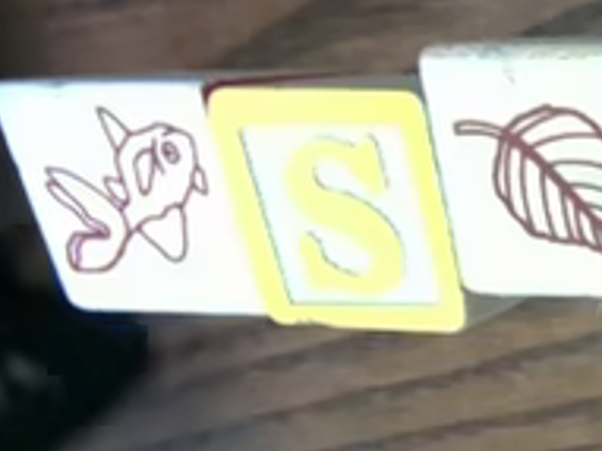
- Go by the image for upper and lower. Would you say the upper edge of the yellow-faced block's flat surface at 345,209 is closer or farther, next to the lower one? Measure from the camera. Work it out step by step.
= Normal (right, down, forward): (-0.62, 0.23, -0.74)
Result: Closer
